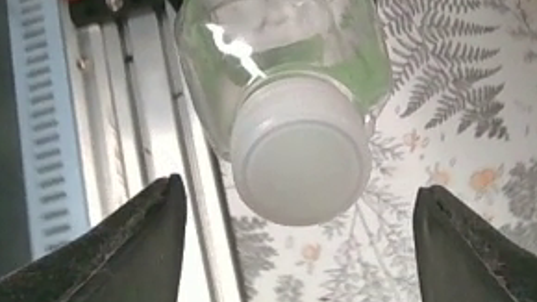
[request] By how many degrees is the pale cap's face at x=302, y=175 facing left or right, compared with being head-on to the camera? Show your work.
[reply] Normal (right, down, forward): (0.05, 0.47, -0.88)
Result: right by 6 deg
